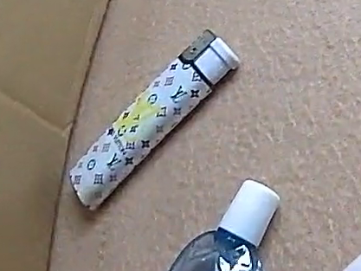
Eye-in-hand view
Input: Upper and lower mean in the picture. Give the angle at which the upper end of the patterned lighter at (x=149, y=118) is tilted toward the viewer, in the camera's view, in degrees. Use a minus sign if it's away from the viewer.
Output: 11
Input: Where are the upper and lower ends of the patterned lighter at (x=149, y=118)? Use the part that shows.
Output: (x=226, y=44) and (x=76, y=196)
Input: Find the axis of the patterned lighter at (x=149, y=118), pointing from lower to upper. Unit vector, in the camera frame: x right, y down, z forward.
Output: [0.71, -0.68, -0.17]
